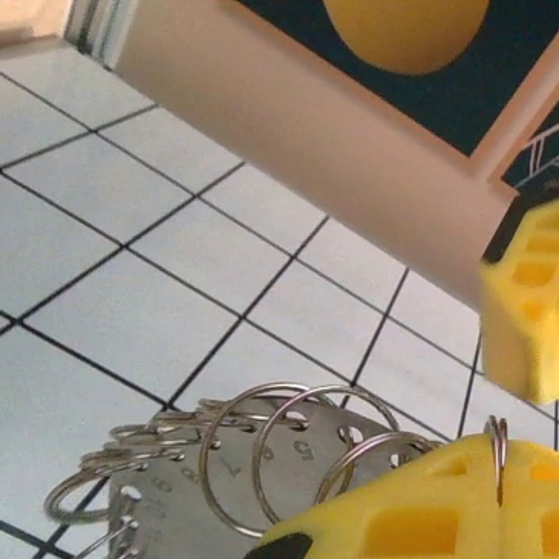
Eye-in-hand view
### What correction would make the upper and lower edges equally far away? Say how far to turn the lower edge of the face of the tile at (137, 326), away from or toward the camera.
turn it 41 degrees away from the camera

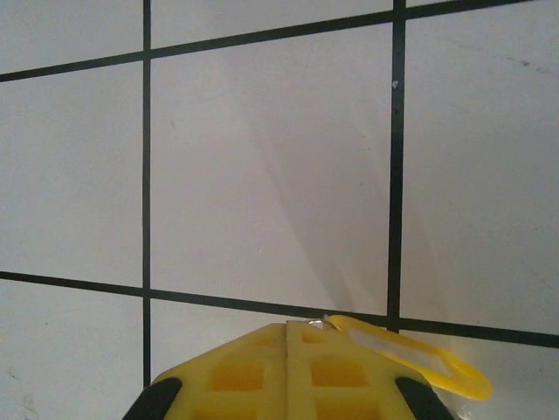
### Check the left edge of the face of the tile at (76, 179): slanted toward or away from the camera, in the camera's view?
away from the camera

